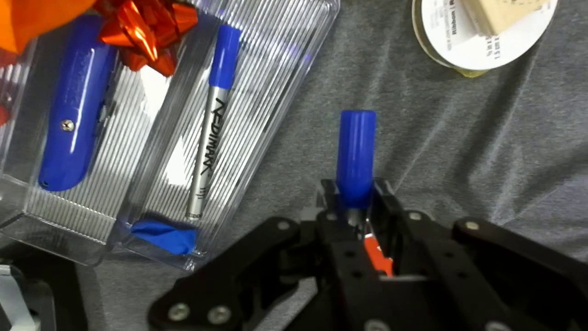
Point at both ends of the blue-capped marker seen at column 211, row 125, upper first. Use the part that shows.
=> column 231, row 26 and column 193, row 220
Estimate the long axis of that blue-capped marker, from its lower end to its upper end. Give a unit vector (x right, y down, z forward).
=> [0.27, -0.90, -0.34]
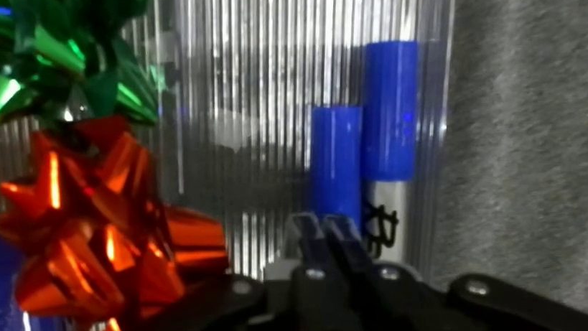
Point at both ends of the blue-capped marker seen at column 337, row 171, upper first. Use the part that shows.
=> column 336, row 106 and column 338, row 235
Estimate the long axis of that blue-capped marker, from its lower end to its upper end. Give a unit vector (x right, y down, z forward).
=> [-0.03, -0.99, -0.12]
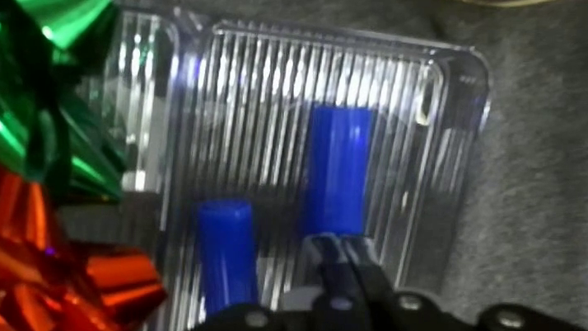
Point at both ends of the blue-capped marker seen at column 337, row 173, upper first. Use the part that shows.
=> column 343, row 107 and column 331, row 238
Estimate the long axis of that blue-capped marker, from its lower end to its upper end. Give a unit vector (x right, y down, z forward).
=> [0.08, -1.00, -0.02]
